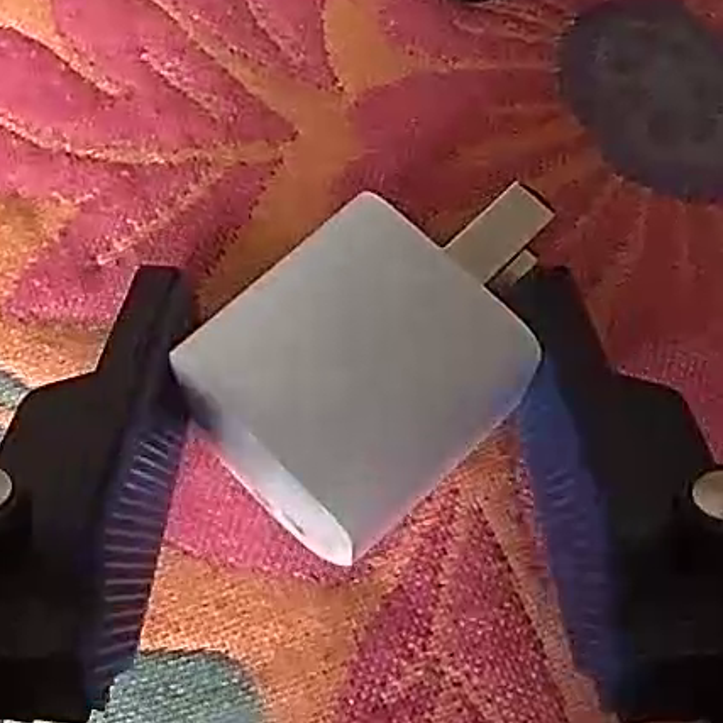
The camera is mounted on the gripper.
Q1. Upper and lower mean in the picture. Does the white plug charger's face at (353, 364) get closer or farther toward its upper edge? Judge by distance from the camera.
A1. Farther.

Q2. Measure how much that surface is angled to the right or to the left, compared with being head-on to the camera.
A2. 7° to the right.

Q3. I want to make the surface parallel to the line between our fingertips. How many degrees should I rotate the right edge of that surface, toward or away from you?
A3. Turn it 5° toward me.

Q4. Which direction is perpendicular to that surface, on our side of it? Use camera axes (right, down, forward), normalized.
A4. [0.12, -0.30, -0.95]

